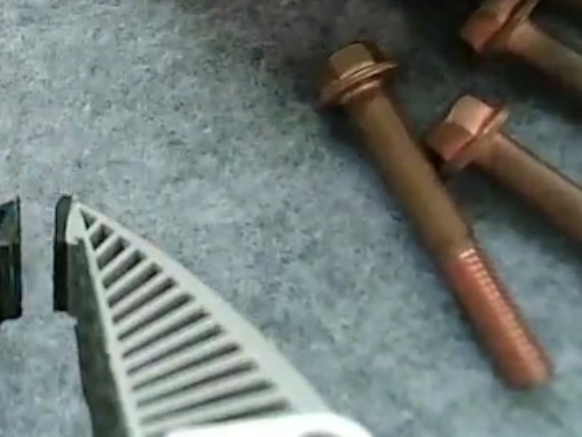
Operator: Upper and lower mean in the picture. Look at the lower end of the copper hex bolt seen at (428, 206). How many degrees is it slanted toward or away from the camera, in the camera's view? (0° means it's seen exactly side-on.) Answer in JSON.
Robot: {"direction": "toward", "degrees": 1}
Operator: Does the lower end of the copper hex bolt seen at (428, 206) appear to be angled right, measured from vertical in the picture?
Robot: Yep.
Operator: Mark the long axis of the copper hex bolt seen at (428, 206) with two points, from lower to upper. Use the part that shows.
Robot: (535, 385) and (335, 51)
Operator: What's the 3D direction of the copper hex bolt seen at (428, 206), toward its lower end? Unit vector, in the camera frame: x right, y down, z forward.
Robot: x=0.45, y=0.89, z=-0.07
